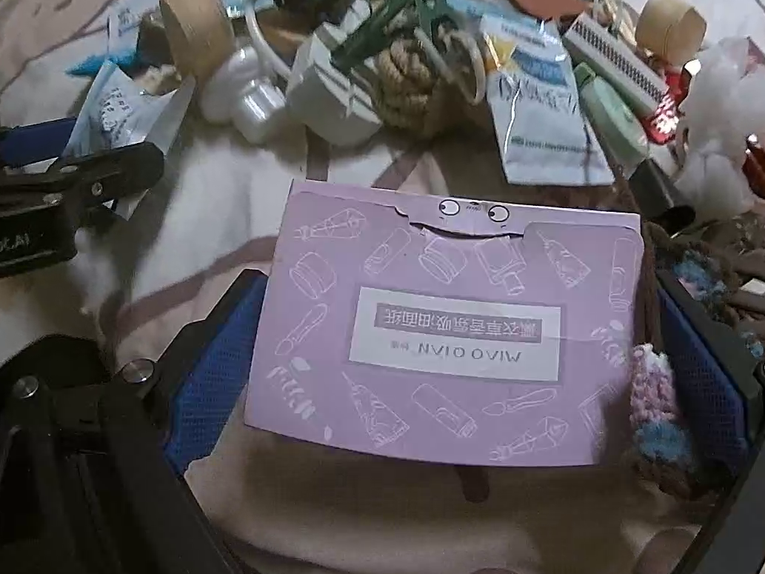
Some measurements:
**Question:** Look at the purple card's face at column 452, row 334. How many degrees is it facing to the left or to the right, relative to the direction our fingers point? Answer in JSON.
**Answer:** {"direction": "right", "degrees": 3}

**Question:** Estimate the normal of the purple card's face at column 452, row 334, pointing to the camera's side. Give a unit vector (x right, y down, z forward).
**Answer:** x=-0.11, y=-0.22, z=-0.97

